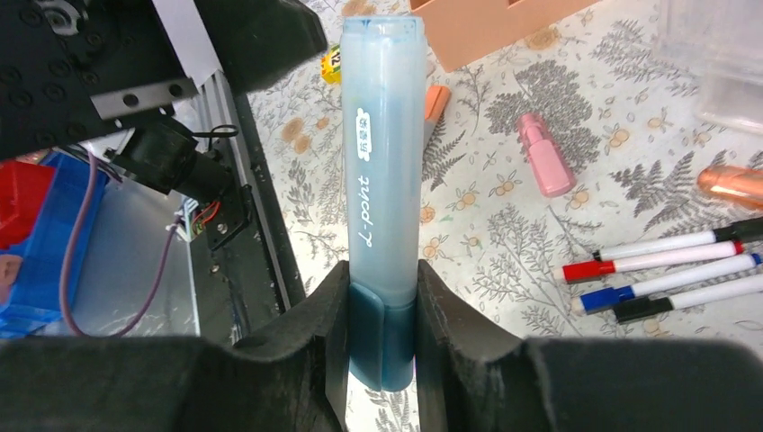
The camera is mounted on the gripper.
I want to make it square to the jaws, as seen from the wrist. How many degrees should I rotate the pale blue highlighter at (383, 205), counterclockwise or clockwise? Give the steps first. Ends: upper (380, 15); lower (385, 390)
Axis, lower to upper (right, down, forward): (-0.01, -0.93, -0.37)
Fingers: (0.01, -0.76, 0.65)
Result: 0 degrees
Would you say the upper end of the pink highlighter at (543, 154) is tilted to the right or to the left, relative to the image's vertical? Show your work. Ends: upper (523, 114); lower (563, 194)
Result: to the left
